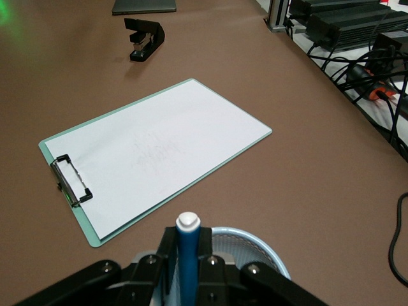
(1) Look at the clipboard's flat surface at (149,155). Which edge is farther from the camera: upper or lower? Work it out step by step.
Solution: Normal (right, down, forward): (0.00, -0.70, -0.72)
Result: Upper.
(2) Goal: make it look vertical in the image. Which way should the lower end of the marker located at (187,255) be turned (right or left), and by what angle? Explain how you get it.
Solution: Ends: lower (187,305); upper (187,211)
Result: 0°.
